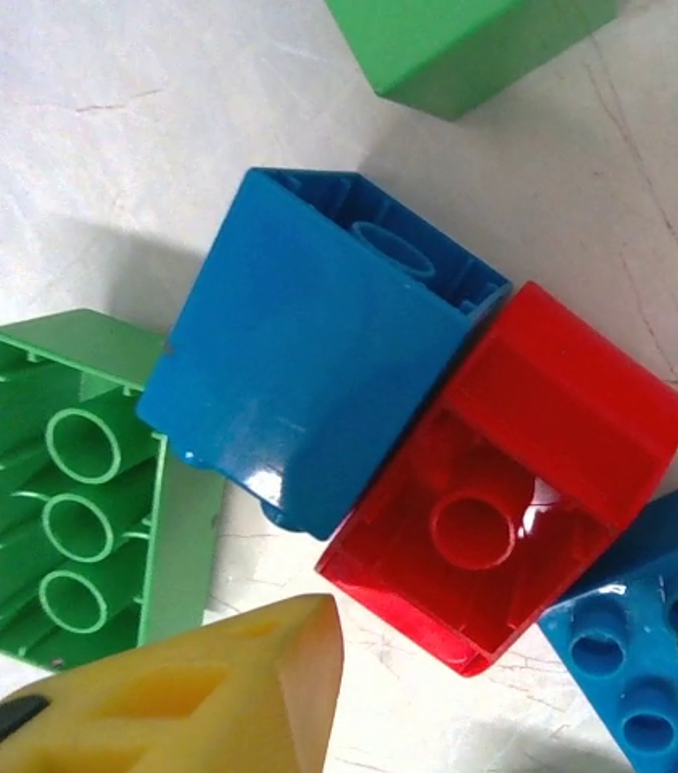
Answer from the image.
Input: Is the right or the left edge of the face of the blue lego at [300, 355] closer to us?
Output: right
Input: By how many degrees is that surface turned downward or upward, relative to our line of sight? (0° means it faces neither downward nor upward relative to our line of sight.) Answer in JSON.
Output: {"direction": "down", "degrees": 16}
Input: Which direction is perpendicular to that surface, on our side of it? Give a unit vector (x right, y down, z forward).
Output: (-0.38, 0.29, -0.88)
